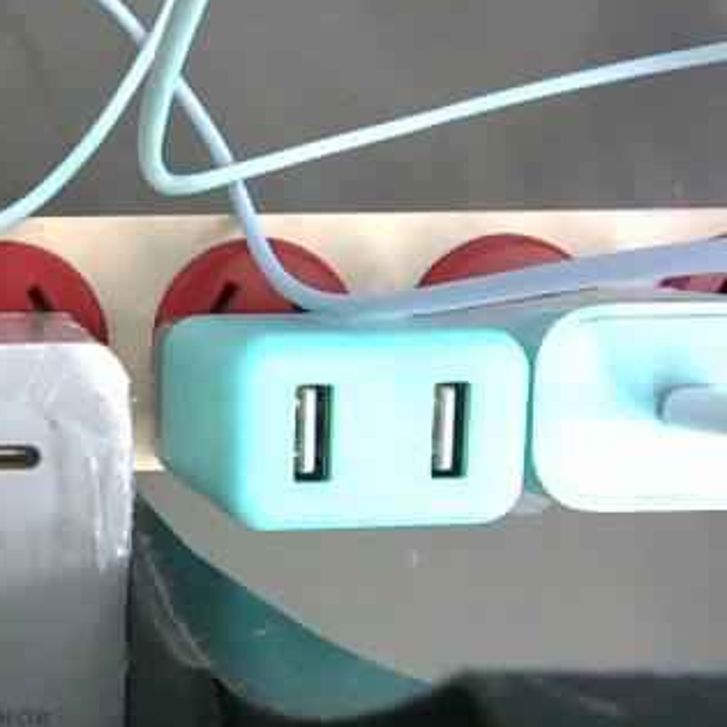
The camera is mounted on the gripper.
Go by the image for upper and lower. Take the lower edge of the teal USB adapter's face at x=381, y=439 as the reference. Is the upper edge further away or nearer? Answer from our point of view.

Nearer

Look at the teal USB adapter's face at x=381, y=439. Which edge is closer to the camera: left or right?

Left

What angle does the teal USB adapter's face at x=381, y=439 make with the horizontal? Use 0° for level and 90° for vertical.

22 deg

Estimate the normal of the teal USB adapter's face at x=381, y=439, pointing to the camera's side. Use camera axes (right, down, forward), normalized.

x=0.37, y=0.10, z=-0.92

